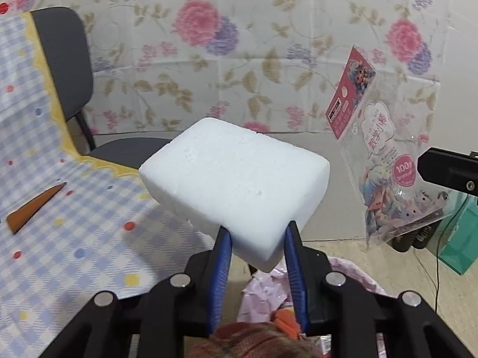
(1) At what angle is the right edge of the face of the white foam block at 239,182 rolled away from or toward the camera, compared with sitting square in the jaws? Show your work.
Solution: Normal (right, down, forward): (-0.13, -0.68, -0.72)
Line between the fingertips: (1.00, 0.01, -0.06)
Result: 6 degrees toward the camera.
